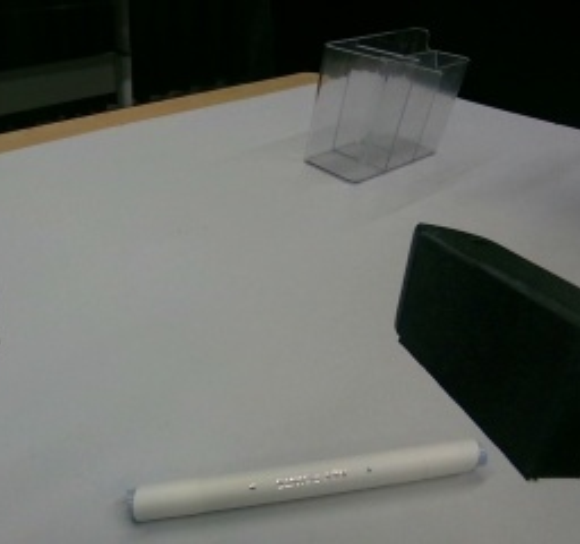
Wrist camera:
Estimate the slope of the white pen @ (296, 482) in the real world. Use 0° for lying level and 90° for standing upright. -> 1 deg
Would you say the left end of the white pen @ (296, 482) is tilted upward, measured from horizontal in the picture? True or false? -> false
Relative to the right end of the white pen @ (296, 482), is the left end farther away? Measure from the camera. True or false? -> false
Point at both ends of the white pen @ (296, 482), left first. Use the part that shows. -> (128, 506) and (484, 453)
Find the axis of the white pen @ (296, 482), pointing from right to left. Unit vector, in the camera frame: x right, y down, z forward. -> [-0.92, 0.08, -0.38]
